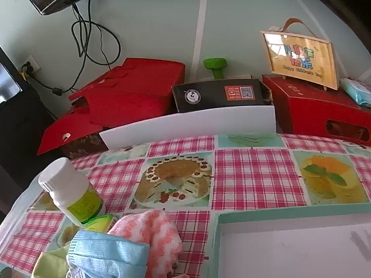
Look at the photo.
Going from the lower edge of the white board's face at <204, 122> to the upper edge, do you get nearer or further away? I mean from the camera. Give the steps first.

Normal (right, down, forward): [-0.20, 0.31, -0.93]
Result: Nearer.

